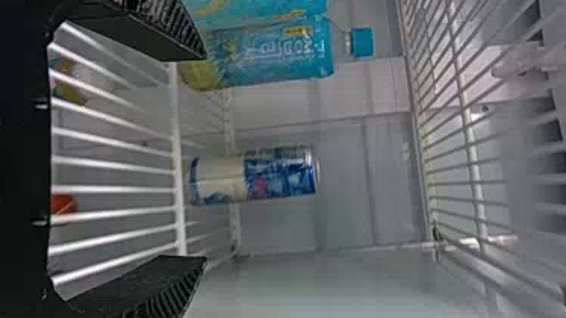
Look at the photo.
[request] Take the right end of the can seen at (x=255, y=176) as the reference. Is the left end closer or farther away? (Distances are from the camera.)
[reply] Farther away
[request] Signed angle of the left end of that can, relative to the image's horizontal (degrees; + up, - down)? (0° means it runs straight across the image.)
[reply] -8
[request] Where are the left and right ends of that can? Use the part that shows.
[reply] (x=187, y=185) and (x=318, y=167)
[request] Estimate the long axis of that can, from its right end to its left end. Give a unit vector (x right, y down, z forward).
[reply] x=-0.98, y=0.14, z=0.16
